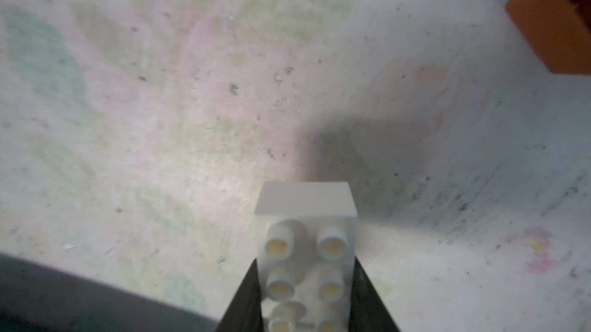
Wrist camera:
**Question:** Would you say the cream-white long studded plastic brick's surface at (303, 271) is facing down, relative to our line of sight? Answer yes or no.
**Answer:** Yes.

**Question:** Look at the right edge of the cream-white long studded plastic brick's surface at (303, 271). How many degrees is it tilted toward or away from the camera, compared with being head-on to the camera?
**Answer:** 4 degrees away from the camera.

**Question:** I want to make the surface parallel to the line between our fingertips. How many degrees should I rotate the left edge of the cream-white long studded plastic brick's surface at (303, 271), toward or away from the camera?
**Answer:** Turn it 2 degrees away from the camera.

